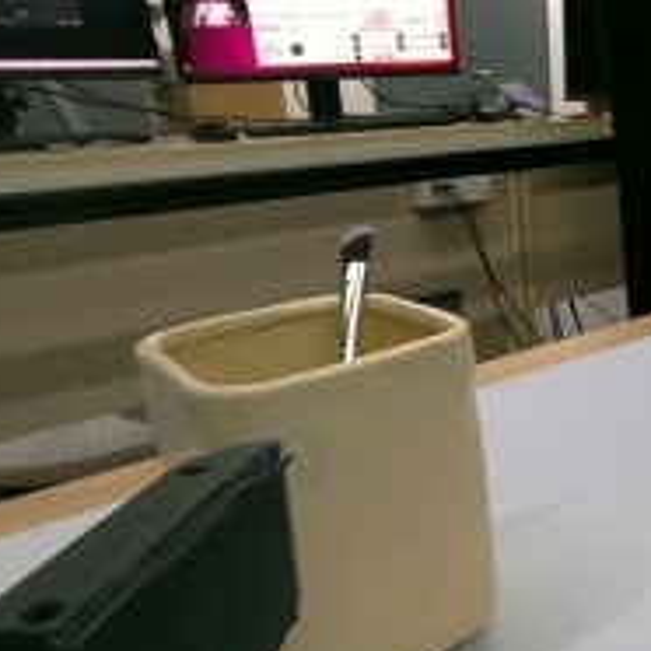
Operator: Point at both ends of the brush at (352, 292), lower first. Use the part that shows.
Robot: (346, 359) and (358, 225)
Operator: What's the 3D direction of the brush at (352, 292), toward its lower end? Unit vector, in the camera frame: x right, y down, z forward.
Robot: (-0.10, 0.94, -0.33)
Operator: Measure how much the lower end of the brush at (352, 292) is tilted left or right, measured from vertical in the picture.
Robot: Left by 5°
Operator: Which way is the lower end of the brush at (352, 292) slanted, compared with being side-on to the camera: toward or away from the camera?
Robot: Toward
